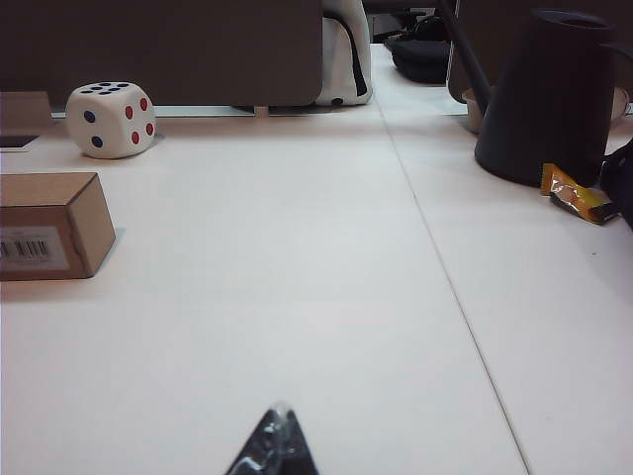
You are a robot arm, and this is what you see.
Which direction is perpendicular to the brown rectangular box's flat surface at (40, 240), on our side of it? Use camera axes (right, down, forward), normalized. x=0.04, y=0.49, z=-0.87
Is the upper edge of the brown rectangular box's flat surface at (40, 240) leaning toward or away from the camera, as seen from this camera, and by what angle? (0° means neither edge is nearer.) 33 deg toward
